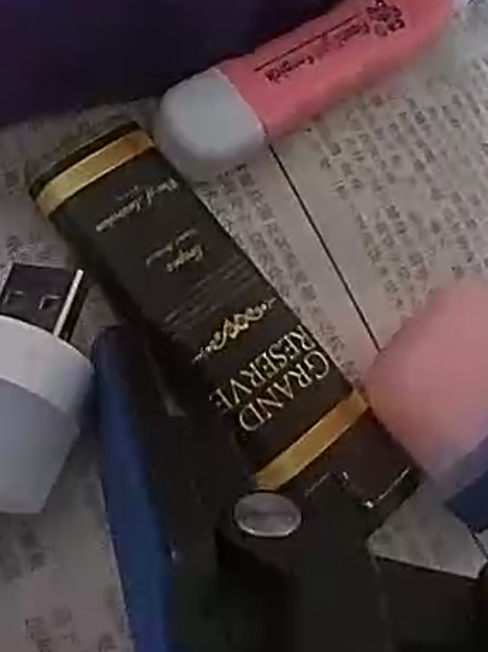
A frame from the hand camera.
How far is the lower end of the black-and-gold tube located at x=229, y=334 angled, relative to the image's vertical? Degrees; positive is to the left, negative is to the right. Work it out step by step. Ends: lower x=383, y=522; upper x=71, y=147
Result: -40
